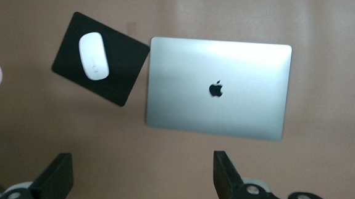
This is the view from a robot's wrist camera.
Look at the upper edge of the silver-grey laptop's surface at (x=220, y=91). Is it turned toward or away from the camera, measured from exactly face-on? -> toward
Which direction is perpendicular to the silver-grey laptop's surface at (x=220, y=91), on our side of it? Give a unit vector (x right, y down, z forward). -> x=-0.07, y=0.22, z=-0.97
